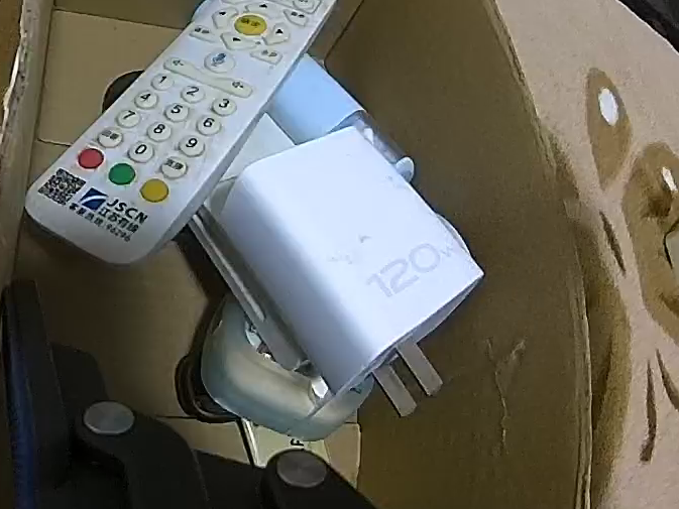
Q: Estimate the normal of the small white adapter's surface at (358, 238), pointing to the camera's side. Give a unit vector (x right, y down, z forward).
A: (0.34, -0.57, -0.75)
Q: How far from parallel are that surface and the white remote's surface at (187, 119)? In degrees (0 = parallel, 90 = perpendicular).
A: 9°
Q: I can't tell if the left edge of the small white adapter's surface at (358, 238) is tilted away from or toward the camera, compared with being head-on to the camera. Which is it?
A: Toward
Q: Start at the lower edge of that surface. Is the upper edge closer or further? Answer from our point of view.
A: Further
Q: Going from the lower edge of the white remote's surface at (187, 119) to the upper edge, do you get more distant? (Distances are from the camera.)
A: Yes
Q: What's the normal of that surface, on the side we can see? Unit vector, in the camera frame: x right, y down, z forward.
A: (0.23, -0.51, -0.83)
